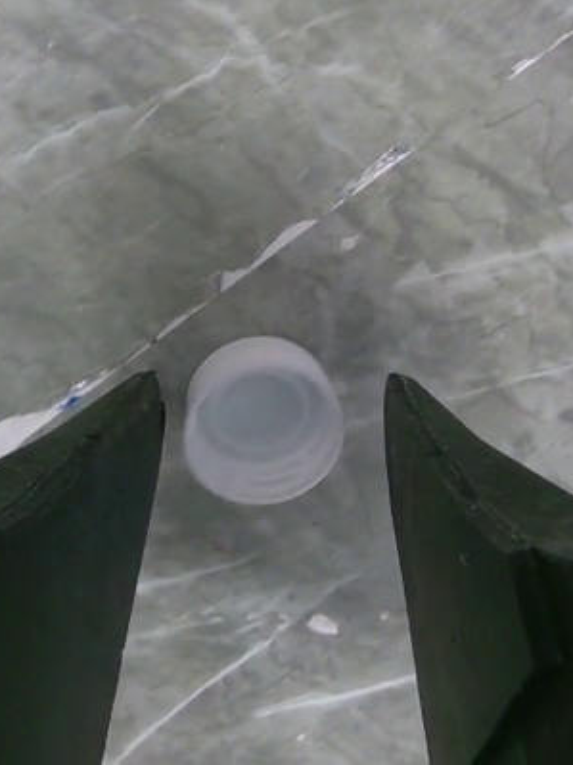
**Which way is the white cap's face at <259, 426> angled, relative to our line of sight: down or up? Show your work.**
Normal (right, down, forward): x=0.18, y=0.39, z=-0.90
Result: Down.

